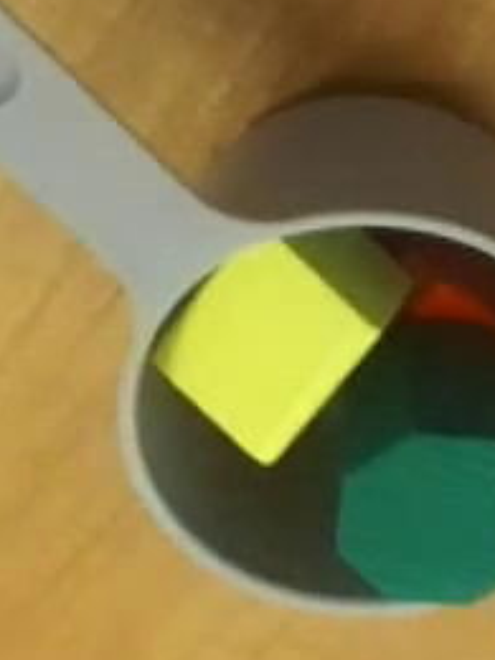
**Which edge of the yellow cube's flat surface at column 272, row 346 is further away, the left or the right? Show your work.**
Normal (right, down, forward): x=-0.20, y=0.37, z=-0.91
Result: Left

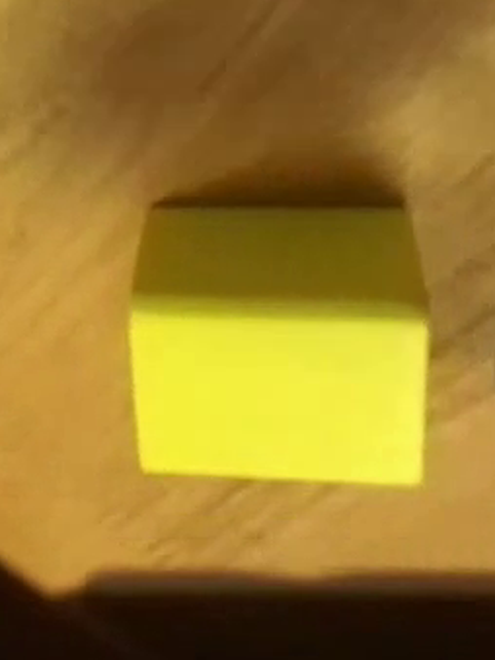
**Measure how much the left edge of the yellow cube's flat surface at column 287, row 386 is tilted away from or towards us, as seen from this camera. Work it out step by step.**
Normal (right, down, forward): x=-0.05, y=0.62, z=-0.78
Result: 2° away

